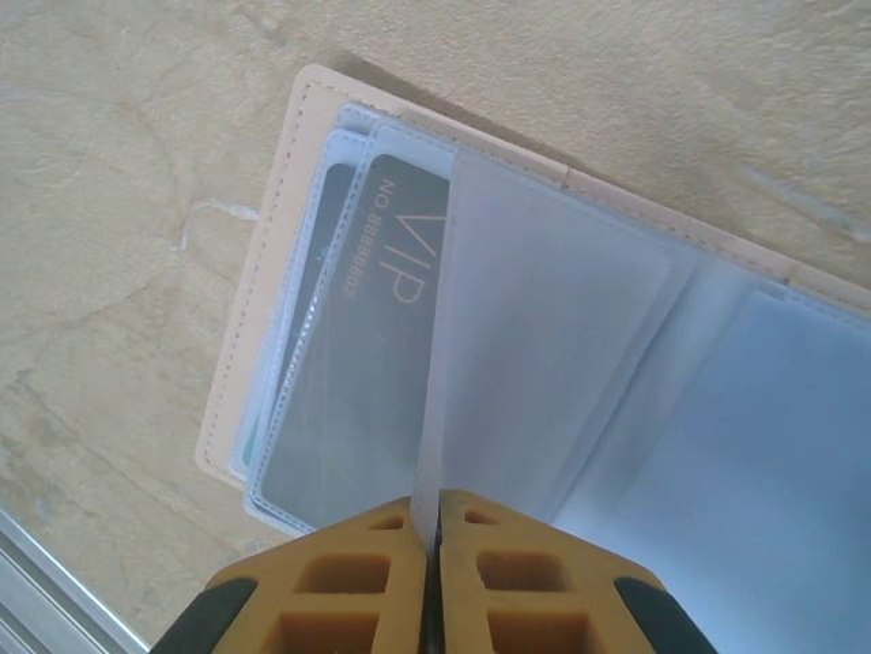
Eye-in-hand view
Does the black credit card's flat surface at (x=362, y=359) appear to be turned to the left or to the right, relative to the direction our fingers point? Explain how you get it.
Normal (right, down, forward): x=-0.26, y=0.21, z=-0.94
Fingers: x=0.01, y=-0.46, z=0.89
Result: To the left.

